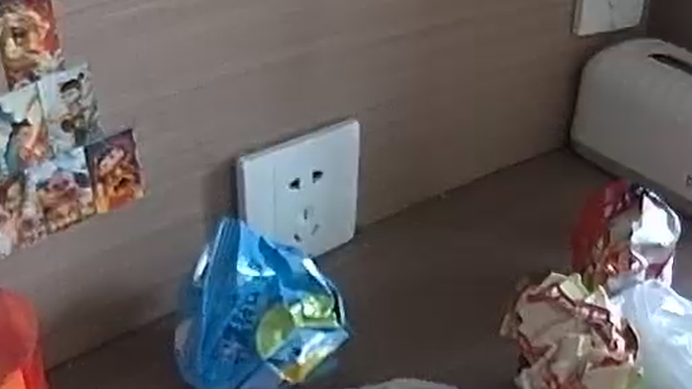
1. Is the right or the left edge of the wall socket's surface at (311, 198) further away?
right
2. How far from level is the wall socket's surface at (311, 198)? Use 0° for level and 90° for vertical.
90 deg
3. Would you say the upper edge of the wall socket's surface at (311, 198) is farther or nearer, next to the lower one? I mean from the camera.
nearer
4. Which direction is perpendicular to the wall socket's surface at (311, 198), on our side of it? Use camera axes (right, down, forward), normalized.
(0.66, 0.39, -0.64)
